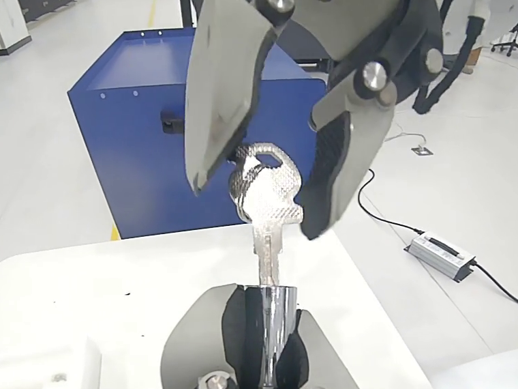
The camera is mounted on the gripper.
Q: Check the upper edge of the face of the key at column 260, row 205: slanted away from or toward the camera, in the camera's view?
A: Away from the camera
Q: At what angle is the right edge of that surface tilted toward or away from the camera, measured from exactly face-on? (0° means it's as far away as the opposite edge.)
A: Away from the camera by 2 degrees
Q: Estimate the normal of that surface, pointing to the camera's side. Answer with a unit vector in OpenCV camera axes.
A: x=0.03, y=-0.18, z=-0.98
